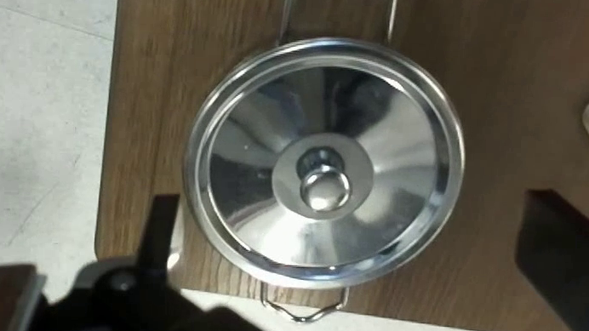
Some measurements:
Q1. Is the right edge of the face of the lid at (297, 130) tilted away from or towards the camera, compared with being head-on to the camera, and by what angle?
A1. 2 degrees towards

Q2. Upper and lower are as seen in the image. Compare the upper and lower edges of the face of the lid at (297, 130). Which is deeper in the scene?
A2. lower

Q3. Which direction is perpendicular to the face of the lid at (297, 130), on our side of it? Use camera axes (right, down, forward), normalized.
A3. [-0.03, 0.51, -0.86]

